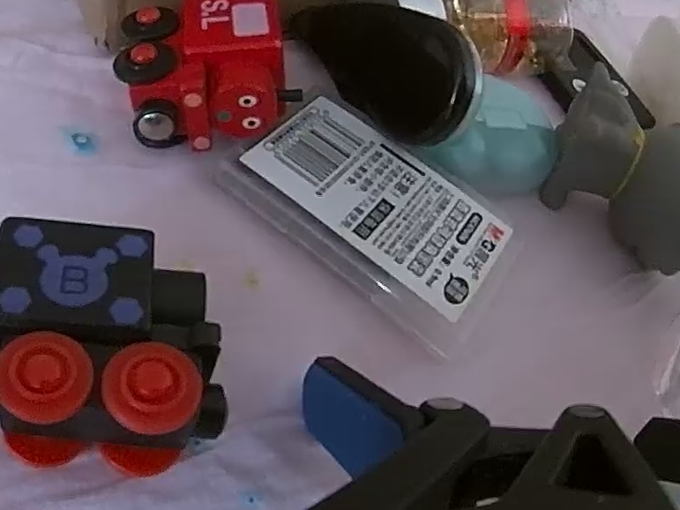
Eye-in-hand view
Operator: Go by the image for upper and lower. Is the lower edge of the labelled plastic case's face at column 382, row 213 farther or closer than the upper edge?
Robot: closer
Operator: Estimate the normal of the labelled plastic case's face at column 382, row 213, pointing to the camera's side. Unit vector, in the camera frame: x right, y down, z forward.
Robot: (0.28, -0.58, -0.77)
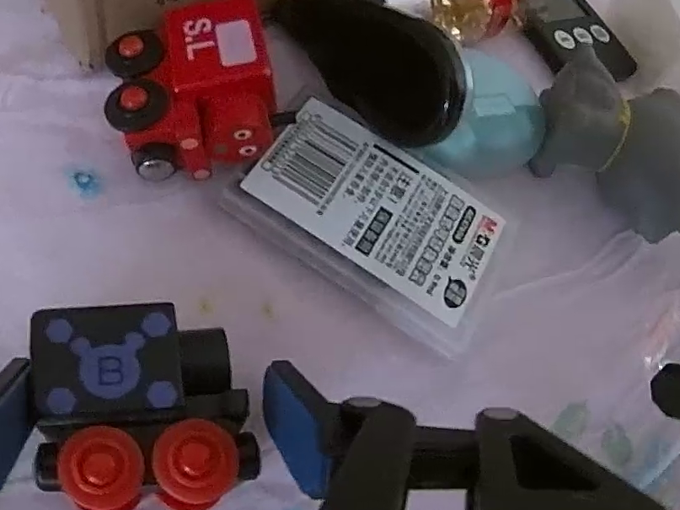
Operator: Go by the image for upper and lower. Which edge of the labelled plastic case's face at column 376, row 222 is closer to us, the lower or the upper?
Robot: the lower edge
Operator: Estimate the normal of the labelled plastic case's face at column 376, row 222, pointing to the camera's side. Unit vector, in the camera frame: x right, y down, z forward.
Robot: (0.25, -0.41, -0.88)
